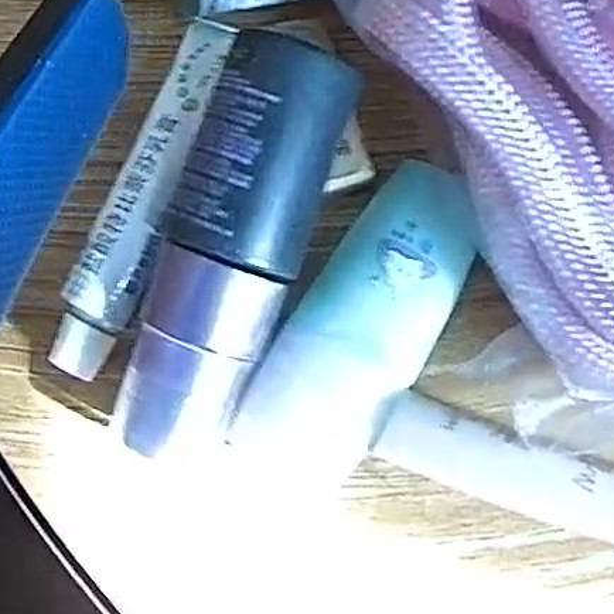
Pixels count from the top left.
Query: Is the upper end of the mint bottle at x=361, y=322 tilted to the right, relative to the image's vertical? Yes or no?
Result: Yes
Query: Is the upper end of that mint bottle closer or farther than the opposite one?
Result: Farther
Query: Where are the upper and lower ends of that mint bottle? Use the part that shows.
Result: x=451, y=174 and x=269, y=464
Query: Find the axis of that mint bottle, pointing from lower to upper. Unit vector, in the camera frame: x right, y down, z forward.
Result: (0.52, -0.83, 0.17)
